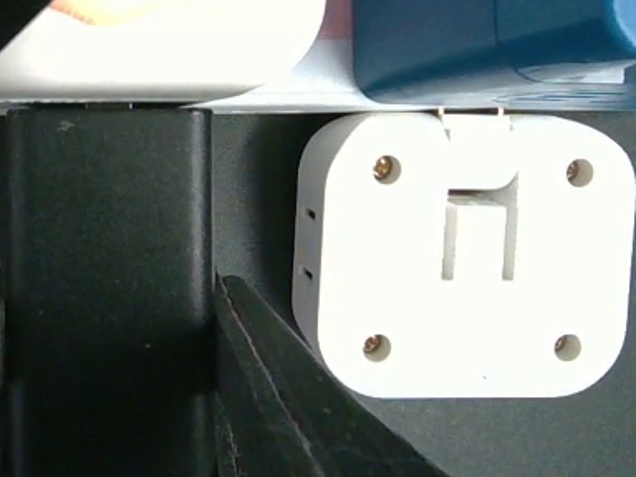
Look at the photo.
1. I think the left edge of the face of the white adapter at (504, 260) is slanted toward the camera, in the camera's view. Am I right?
Yep.
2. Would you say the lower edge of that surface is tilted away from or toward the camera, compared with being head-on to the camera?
Away from the camera.
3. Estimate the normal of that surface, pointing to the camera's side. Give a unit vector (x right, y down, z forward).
[0.33, 0.22, -0.92]
